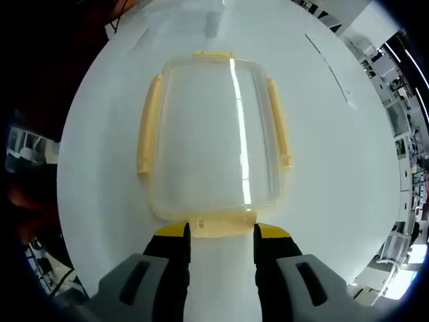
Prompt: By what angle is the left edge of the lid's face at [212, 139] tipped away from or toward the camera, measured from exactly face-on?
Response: 4 degrees toward the camera

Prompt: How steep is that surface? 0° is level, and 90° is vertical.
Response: 1 degree

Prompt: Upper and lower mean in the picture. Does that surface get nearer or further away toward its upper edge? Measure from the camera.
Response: further away

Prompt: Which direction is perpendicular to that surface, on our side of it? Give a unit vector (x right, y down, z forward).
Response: [0.08, -0.19, -0.98]

